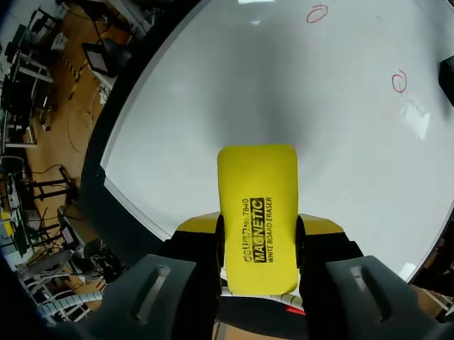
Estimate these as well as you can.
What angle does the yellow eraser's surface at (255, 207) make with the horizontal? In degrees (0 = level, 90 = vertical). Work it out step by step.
Normal (right, down, forward): [-0.16, -0.06, -0.99]
Up: [-0.20, 0.13, -0.97]
Result: 11 deg
